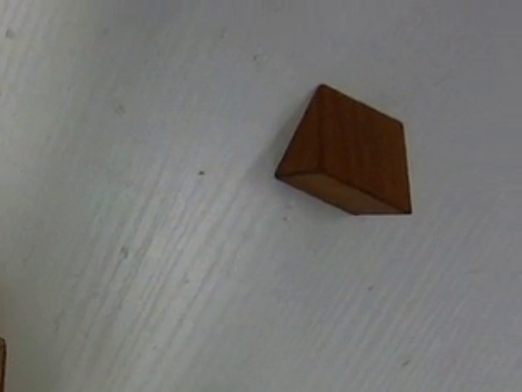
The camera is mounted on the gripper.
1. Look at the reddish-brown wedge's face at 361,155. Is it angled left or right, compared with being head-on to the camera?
right
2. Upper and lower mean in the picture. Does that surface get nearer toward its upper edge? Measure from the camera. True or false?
false
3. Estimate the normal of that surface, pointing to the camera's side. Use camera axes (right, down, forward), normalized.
x=0.52, y=-0.49, z=-0.70
